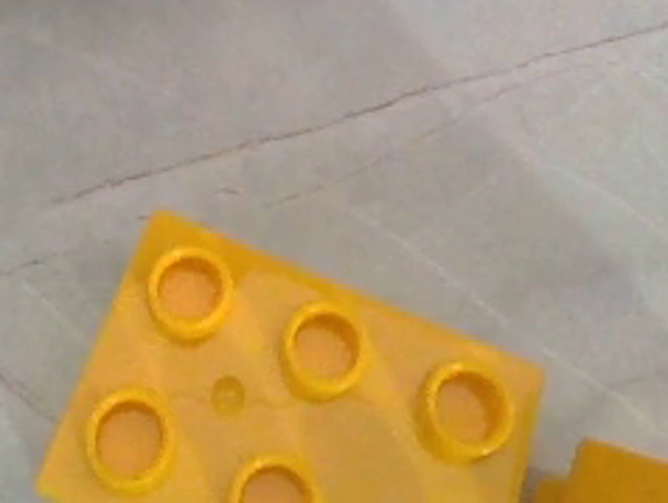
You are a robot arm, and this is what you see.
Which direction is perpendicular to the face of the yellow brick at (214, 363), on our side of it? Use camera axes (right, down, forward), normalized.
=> (0.13, -0.36, -0.93)
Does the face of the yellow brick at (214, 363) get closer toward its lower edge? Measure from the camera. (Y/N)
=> Y
